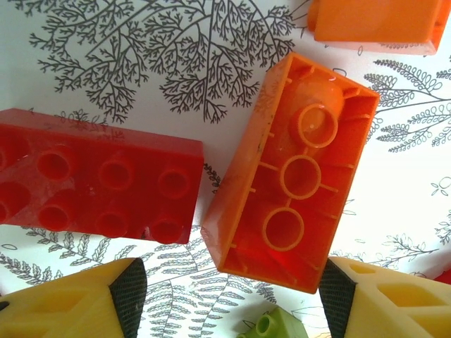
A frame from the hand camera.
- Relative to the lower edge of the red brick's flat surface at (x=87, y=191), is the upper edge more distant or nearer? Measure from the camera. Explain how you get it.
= Normal (right, down, forward): (0.12, 0.33, -0.94)
Result: nearer
